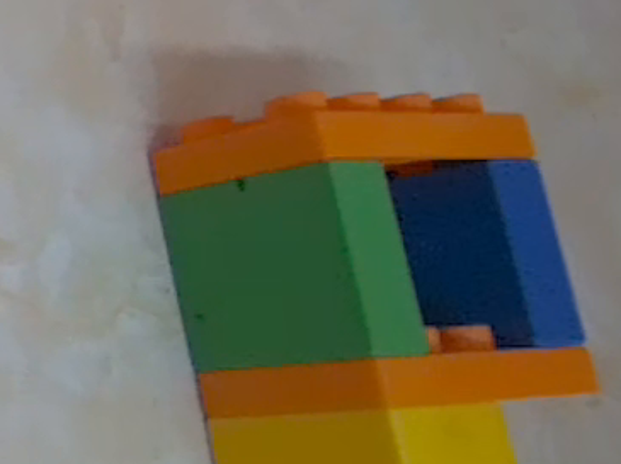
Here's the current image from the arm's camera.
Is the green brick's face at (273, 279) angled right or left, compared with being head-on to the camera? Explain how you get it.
Normal (right, down, forward): x=-0.44, y=-0.04, z=-0.90
Result: Left

